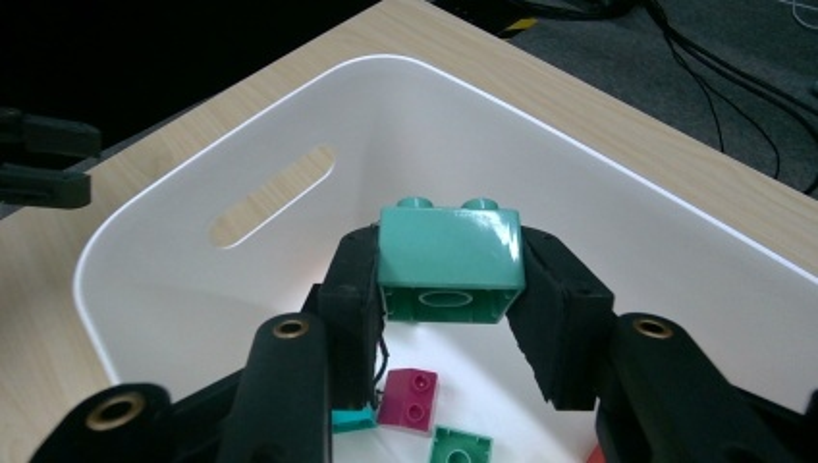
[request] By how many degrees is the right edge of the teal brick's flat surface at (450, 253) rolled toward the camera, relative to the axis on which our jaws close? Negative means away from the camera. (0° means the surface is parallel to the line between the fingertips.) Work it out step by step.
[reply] Normal (right, down, forward): (-0.03, -0.41, -0.91)
Line between the fingertips: (1.00, 0.01, 0.01)
Result: 2
